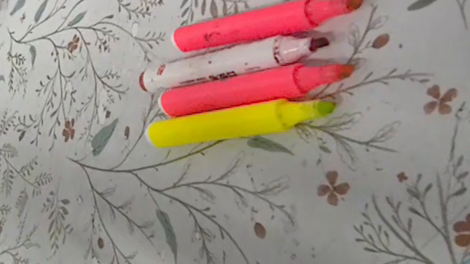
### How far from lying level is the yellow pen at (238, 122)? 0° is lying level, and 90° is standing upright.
2°

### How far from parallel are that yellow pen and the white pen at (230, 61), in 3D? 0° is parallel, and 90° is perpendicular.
2°

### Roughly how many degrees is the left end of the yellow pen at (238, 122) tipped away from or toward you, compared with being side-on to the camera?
Away by 39°

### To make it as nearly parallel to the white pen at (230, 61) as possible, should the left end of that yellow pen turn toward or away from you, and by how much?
Turn it away from me by 1°

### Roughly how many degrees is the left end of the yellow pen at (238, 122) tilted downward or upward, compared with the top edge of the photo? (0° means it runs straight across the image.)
Down by 9°

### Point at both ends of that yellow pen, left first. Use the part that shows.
(148, 137) and (335, 107)

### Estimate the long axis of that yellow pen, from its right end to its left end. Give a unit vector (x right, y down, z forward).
x=-0.78, y=0.11, z=0.62

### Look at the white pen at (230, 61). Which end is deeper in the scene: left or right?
Left

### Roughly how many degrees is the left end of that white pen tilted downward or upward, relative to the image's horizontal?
Down by 12°

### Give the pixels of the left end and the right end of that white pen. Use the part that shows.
(139, 81) and (329, 40)

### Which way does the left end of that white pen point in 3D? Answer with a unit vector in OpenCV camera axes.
x=-0.77, y=0.07, z=0.63

